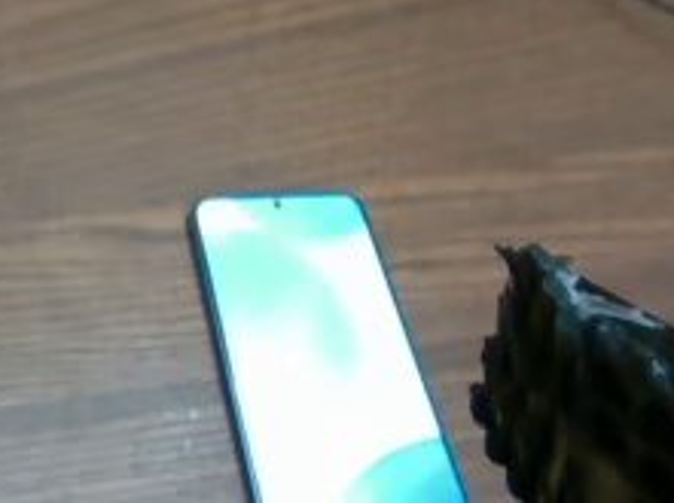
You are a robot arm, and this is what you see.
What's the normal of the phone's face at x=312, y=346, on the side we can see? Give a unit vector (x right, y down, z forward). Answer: (0.31, -0.48, -0.82)
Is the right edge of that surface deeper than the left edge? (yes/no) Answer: yes
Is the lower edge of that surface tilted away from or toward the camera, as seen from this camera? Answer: toward
